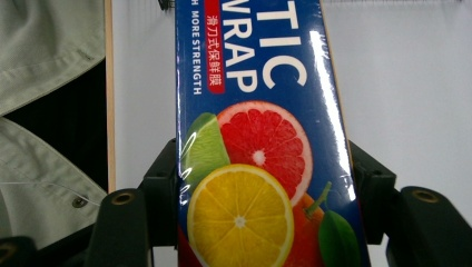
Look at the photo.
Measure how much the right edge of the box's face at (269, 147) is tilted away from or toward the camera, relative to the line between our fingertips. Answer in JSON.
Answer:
{"direction": "none", "degrees": 0}
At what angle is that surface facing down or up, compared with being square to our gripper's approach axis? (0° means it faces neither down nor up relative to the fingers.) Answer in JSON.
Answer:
{"direction": "up", "degrees": 31}
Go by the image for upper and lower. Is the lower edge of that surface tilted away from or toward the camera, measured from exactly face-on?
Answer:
toward
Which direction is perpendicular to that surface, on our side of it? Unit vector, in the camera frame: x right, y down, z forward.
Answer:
x=0.01, y=-0.23, z=-0.97
